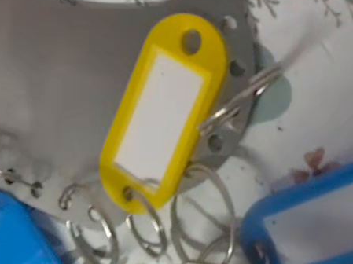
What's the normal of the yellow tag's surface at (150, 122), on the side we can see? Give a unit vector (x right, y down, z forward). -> (-0.48, 0.08, -0.87)
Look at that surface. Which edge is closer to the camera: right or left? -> right
